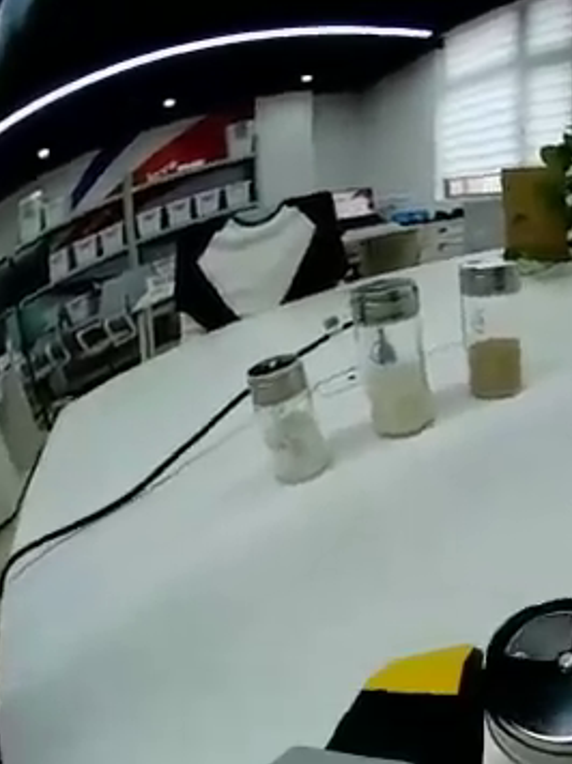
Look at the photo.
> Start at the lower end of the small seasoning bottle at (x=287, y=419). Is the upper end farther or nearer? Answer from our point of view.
nearer
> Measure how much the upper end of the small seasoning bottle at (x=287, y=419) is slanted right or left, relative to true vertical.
0°
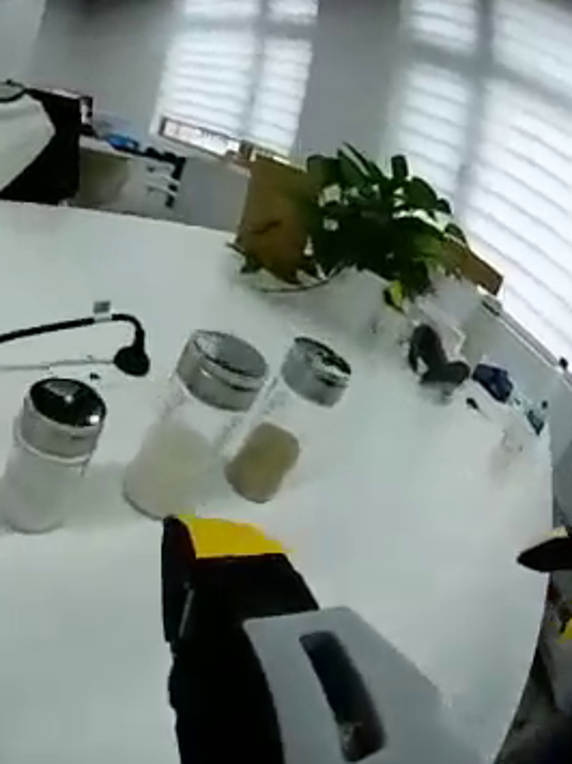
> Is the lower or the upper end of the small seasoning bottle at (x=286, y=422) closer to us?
the upper end
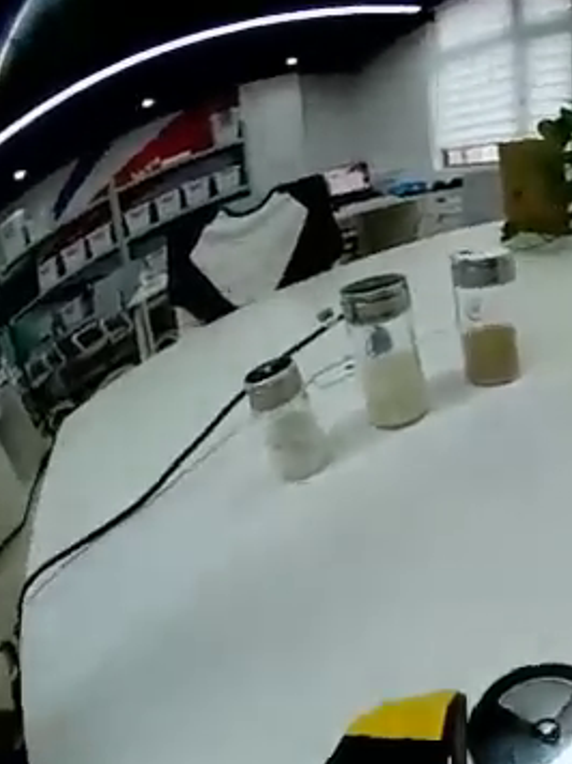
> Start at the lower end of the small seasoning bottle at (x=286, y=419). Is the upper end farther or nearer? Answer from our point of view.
nearer
